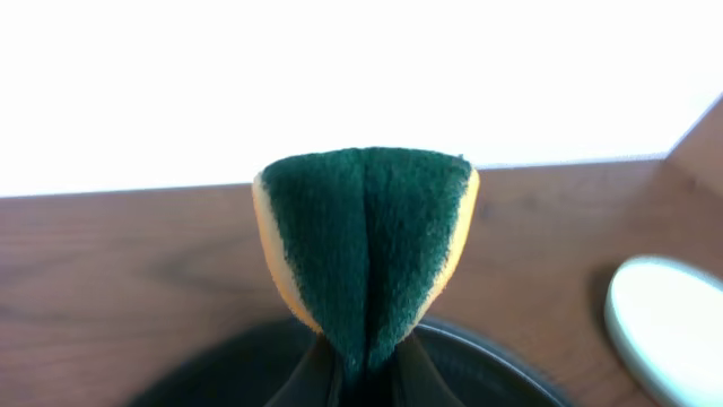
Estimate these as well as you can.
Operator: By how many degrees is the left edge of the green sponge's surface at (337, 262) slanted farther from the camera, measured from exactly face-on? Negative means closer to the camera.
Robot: 4
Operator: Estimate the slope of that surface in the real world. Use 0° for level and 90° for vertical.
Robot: 39 deg
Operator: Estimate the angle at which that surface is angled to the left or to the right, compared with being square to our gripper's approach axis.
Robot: 0 deg
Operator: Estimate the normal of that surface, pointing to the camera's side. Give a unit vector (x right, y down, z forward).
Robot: (0.00, -0.22, -0.98)
